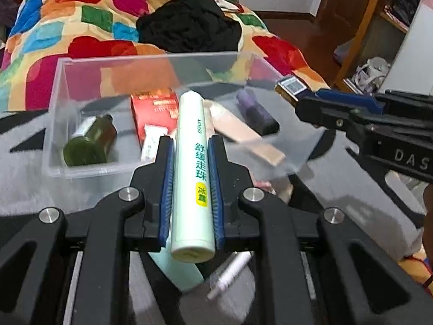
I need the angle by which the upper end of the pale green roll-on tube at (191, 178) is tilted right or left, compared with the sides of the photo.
0 deg
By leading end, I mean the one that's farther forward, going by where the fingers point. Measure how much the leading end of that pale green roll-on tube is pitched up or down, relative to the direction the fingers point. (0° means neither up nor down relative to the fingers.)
up by 12 deg
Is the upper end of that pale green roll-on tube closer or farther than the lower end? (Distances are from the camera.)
farther
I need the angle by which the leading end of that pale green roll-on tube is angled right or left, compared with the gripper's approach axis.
0 deg
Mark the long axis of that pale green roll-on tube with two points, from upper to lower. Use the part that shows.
(191, 91) and (192, 263)
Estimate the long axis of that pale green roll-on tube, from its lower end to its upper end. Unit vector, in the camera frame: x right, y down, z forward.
x=-0.08, y=-0.72, z=0.69
